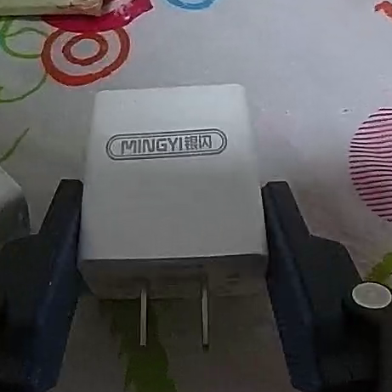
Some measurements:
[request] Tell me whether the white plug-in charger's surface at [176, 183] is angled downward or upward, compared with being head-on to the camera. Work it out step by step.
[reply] Normal (right, down, forward): (-0.03, -0.48, -0.88)
Result: Upward
